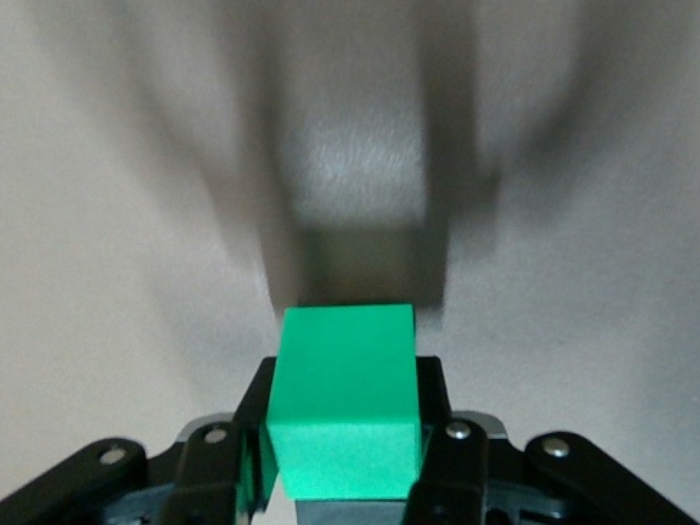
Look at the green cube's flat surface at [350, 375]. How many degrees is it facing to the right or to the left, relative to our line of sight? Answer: 4 degrees left.
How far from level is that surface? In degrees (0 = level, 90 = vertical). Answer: 85 degrees.
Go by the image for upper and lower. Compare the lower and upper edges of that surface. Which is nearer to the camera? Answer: Lower.
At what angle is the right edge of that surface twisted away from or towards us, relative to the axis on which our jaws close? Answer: 0 degrees.
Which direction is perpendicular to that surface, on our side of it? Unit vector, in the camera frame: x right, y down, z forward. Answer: x=-0.05, y=-0.81, z=-0.58
